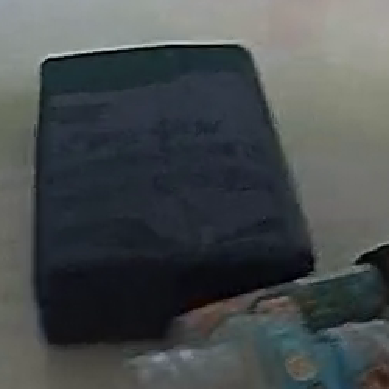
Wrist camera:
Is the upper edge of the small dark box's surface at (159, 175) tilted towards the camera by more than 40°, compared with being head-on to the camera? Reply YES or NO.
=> NO
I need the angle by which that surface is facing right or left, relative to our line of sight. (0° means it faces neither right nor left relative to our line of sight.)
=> right by 1°
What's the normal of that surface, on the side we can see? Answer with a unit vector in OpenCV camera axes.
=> [0.04, -0.81, -0.58]
